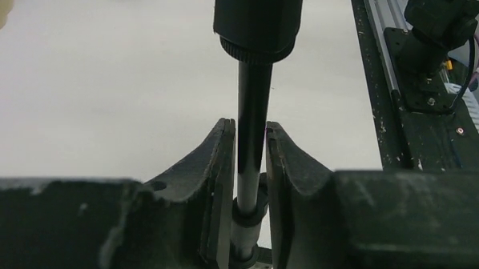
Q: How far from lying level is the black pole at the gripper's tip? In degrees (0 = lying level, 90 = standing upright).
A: 77°
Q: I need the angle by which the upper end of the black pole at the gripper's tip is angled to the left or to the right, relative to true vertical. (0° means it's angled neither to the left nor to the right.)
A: 3° left
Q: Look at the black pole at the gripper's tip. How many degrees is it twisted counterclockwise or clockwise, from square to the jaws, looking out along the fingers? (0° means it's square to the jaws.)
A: 3° CW
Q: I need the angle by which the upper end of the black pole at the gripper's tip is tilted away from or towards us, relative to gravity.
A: 12° away
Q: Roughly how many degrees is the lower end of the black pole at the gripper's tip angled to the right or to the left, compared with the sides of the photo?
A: 4° left
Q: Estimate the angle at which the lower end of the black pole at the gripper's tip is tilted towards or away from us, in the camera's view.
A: 45° away
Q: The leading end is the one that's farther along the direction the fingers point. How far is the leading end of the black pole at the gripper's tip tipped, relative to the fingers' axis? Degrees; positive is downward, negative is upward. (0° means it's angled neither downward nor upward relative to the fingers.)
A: -73
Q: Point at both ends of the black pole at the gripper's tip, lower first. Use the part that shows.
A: x=246, y=215 and x=256, y=62
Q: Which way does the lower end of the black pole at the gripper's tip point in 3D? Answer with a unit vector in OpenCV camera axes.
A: (-0.02, 0.74, 0.67)
